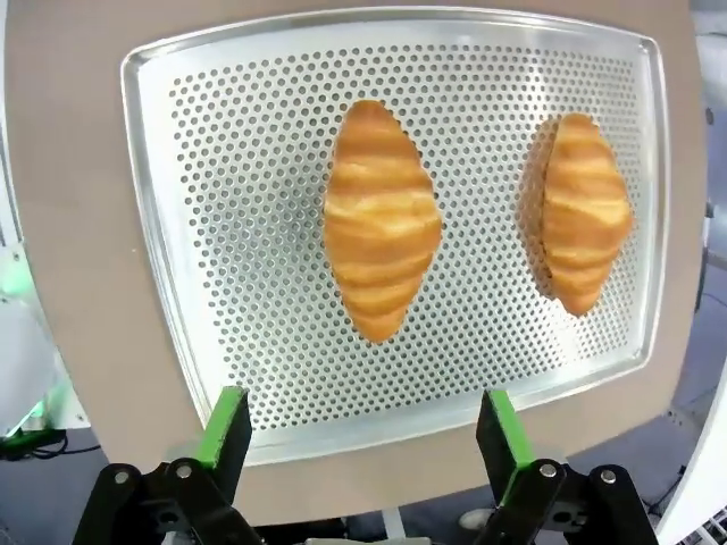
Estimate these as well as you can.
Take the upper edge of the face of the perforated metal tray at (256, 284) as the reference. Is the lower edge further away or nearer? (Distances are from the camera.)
further away
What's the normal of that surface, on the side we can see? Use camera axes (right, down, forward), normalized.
[0.15, 0.28, -0.95]
